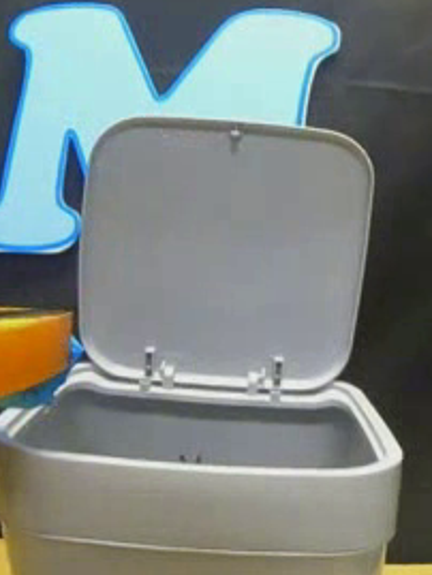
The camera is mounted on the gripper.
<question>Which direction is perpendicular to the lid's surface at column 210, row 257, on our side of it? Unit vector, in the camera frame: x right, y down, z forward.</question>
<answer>x=-0.05, y=0.20, z=-0.98</answer>
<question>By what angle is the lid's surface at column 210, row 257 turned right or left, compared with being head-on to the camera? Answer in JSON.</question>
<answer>{"direction": "left", "degrees": 3}</answer>
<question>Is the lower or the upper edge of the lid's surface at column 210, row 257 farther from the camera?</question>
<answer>the lower edge</answer>
